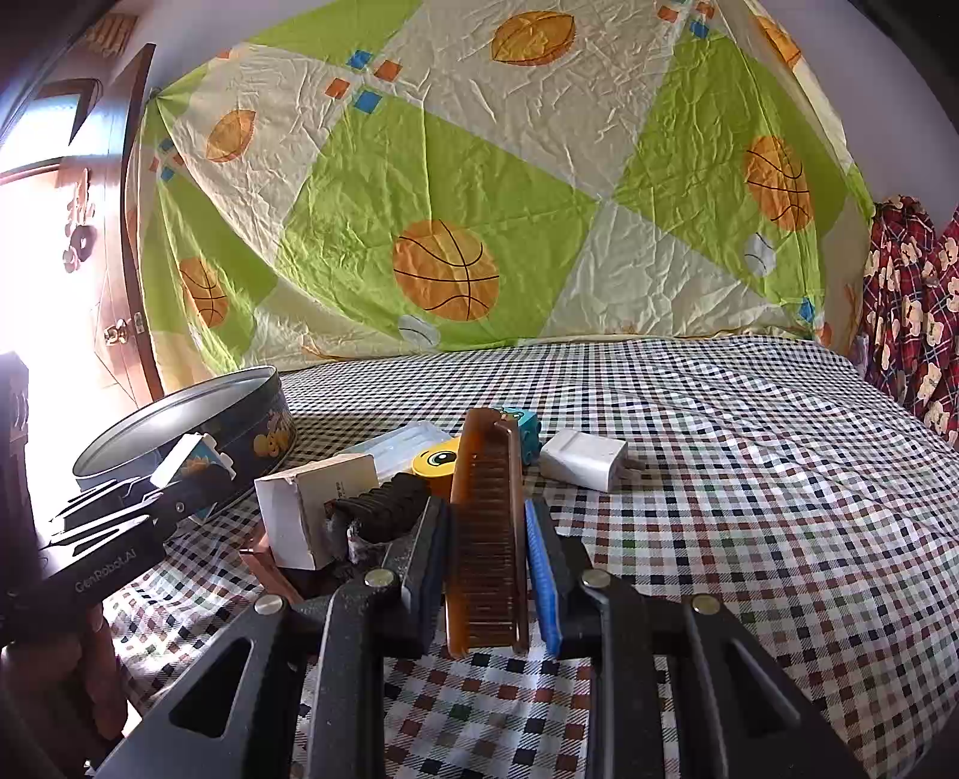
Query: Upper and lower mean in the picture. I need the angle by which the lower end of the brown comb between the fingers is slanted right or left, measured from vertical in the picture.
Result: 1 degree left
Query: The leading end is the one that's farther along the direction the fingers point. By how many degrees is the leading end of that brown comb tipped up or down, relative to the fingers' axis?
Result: 29 degrees up
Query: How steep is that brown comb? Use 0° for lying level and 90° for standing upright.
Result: 20 degrees
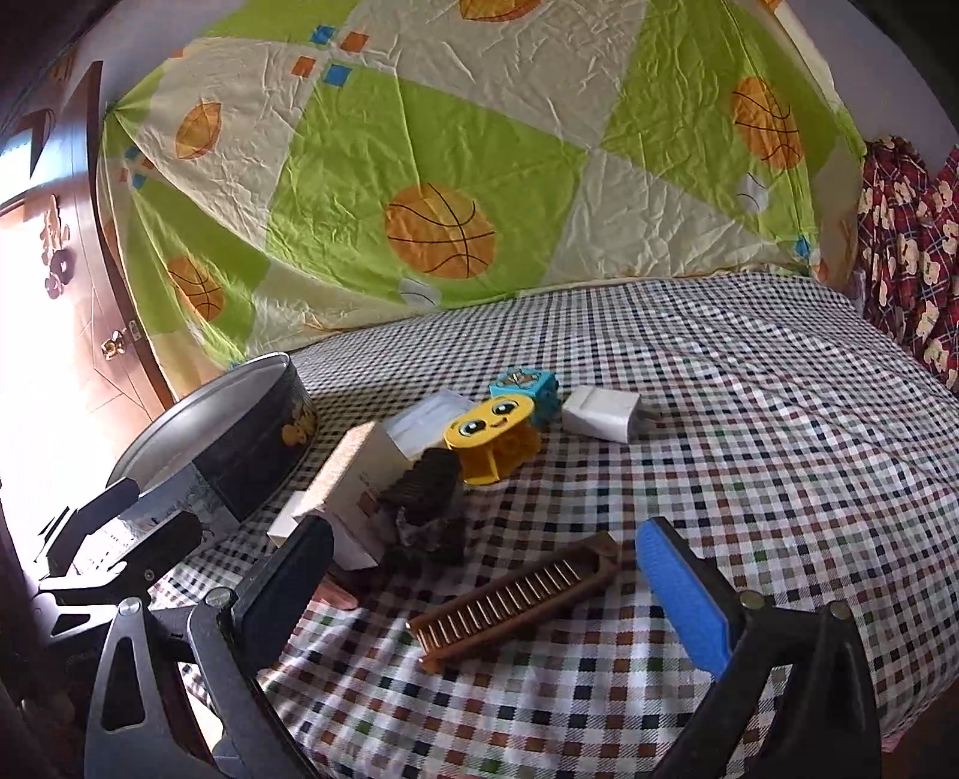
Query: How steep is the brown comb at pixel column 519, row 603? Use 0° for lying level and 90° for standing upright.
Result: 1 degree
